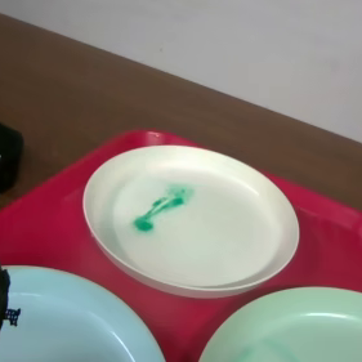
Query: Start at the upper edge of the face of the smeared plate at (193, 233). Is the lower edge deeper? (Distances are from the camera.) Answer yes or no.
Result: no
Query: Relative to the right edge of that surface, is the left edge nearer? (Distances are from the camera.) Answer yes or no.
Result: yes
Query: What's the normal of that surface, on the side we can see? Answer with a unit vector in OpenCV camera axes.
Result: x=0.17, y=-0.79, z=-0.59
